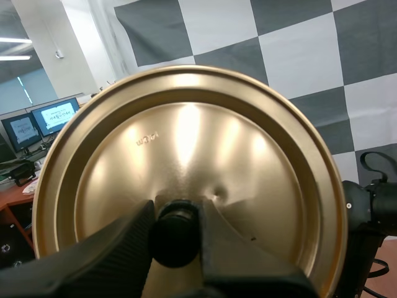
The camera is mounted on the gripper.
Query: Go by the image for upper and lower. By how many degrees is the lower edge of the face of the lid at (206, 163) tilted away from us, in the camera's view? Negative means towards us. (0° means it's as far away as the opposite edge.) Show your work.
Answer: Normal (right, down, forward): x=-0.05, y=-0.05, z=-1.00
Result: 0
